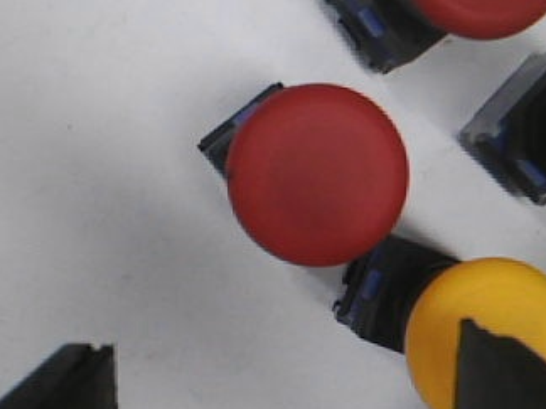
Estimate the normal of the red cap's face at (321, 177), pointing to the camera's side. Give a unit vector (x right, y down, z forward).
x=0.12, y=0.07, z=-0.99

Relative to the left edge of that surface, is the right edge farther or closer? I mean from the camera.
Farther

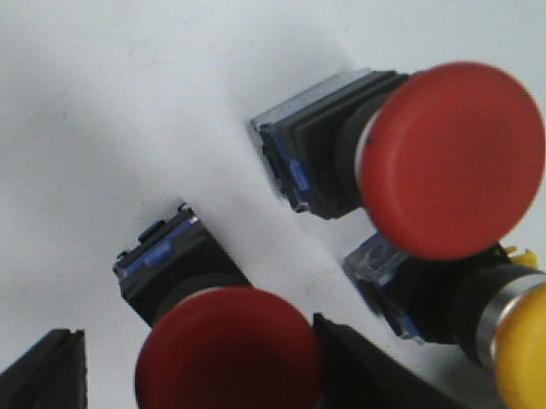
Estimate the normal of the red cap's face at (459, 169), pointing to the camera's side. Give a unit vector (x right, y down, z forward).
x=0.30, y=0.17, z=-0.94

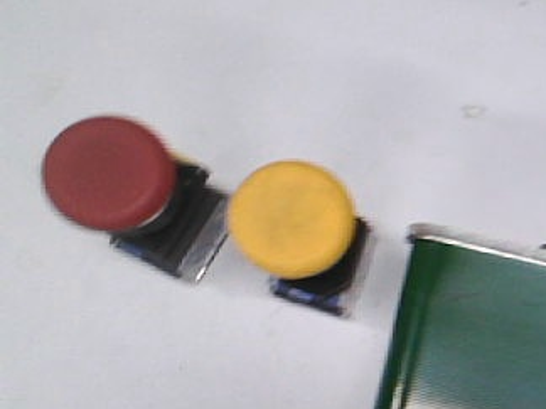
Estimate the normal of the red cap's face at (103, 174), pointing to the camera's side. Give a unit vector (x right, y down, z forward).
x=-0.20, y=-0.30, z=-0.93

